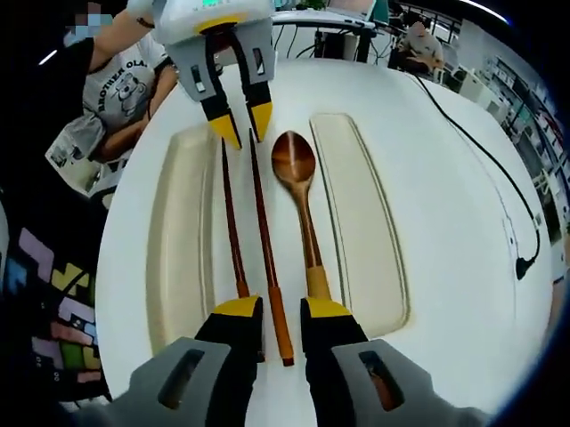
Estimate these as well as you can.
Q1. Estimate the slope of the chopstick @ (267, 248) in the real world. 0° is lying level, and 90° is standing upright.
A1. 1°

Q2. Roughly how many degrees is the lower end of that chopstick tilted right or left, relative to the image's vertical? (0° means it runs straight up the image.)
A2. 9° right

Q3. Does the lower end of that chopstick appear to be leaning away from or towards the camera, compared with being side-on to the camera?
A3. Towards

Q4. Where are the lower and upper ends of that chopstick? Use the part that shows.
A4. (289, 366) and (250, 129)

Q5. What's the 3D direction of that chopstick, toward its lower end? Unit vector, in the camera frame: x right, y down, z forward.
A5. x=0.18, y=0.87, z=-0.45

